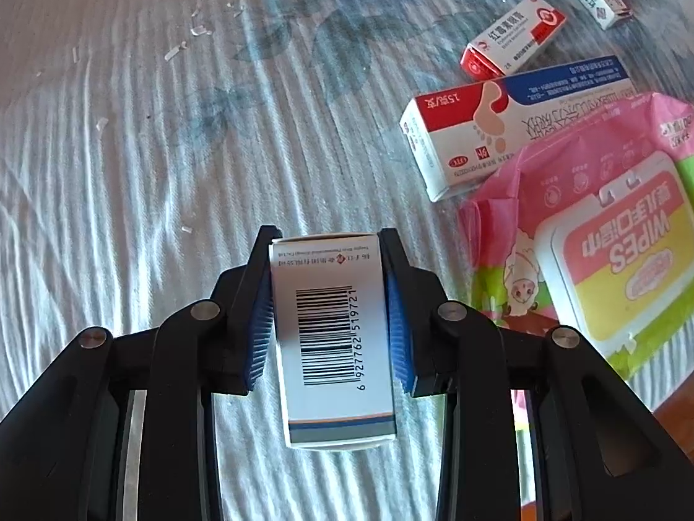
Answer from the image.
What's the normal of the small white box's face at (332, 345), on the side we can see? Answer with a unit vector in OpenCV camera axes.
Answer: x=0.09, y=-0.08, z=-0.99
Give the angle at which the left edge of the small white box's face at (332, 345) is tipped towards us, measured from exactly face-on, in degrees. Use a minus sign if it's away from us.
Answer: 3
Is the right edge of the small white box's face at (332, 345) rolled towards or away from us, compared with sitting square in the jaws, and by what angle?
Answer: 2° away from us
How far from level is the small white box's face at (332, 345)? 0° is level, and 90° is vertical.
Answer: 2°
